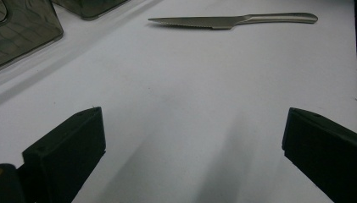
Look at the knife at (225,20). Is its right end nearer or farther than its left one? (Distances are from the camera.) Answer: farther
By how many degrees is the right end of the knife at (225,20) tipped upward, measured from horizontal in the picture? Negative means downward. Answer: 3
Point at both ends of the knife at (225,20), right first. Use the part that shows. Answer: (318,16) and (149,24)
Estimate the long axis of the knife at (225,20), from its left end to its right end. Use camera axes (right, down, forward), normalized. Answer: x=0.95, y=-0.16, z=0.27
